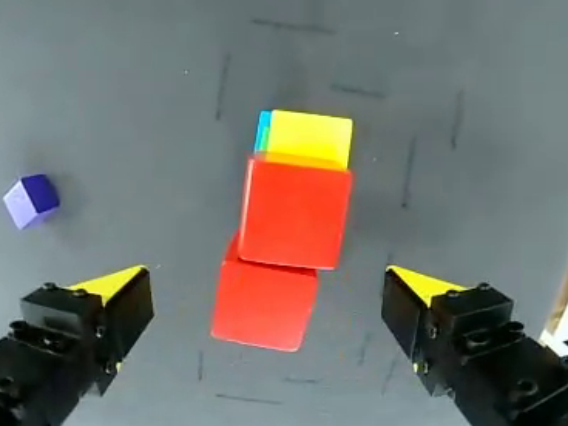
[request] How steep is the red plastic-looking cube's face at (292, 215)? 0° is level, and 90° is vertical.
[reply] 4 deg
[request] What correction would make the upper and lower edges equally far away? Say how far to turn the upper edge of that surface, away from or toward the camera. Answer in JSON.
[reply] {"turn": "away", "degrees": 19}
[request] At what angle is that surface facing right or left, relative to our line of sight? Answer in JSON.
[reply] {"direction": "right", "degrees": 1}
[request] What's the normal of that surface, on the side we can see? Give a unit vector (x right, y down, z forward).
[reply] [-0.01, 0.32, -0.95]
